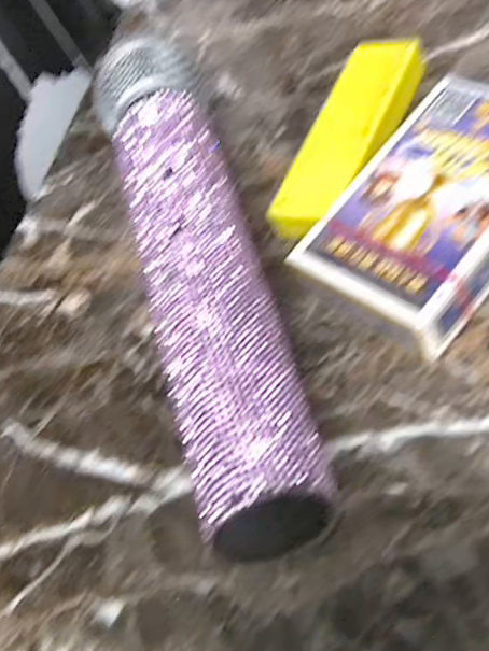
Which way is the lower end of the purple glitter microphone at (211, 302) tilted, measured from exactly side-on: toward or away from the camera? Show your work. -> Ends: lower (281, 554); upper (138, 37)
Axis, upper to lower (right, down, forward): (0.23, 0.70, -0.68)
Result: toward
